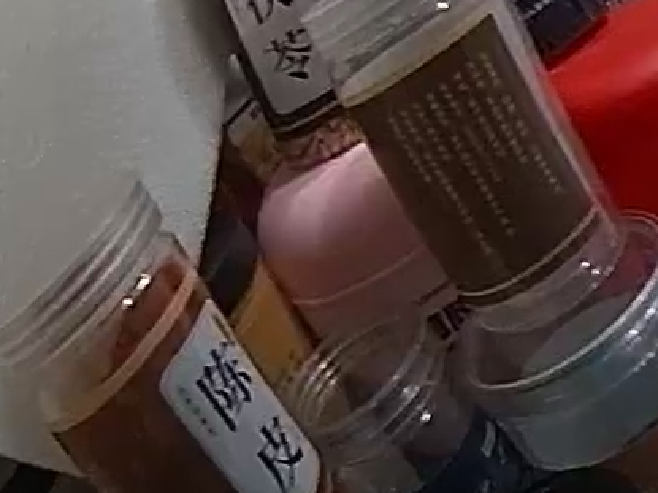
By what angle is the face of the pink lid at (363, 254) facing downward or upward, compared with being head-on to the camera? 15° downward.
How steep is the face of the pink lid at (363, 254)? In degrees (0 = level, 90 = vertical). 68°.
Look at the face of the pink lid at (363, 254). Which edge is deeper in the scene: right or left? The left edge.
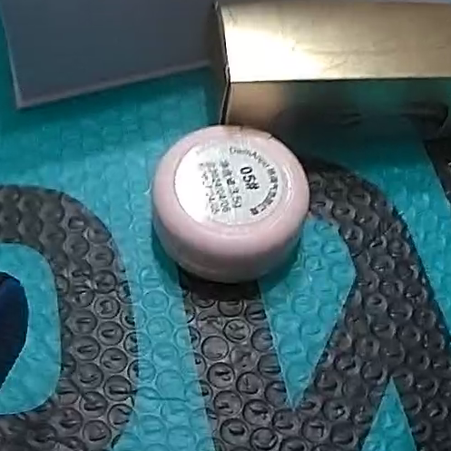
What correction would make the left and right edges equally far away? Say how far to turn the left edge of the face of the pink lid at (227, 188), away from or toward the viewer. Turn it 6° away from the viewer.
